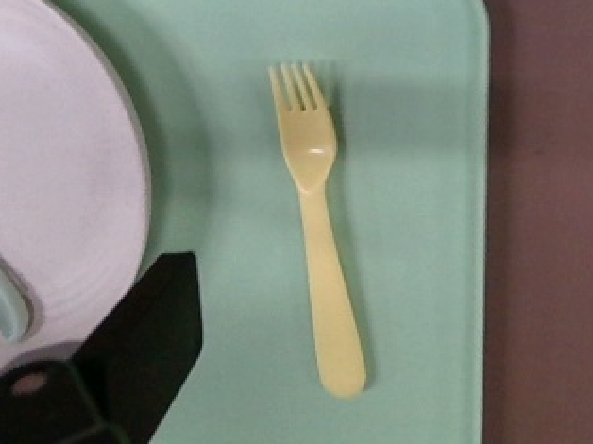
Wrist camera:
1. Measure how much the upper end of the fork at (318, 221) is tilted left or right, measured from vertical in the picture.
8° left.
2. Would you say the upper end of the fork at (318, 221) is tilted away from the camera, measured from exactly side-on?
No.
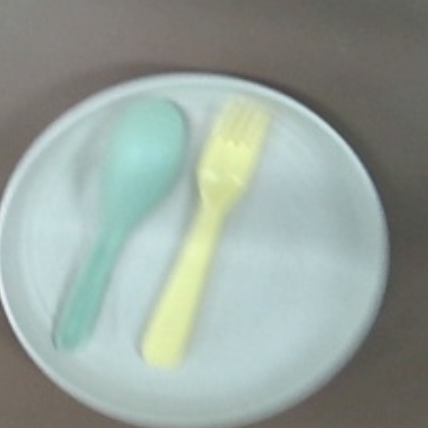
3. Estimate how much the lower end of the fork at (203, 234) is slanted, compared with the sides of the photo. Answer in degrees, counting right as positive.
-19
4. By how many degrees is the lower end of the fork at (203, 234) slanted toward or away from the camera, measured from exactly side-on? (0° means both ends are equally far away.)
23° away from the camera.
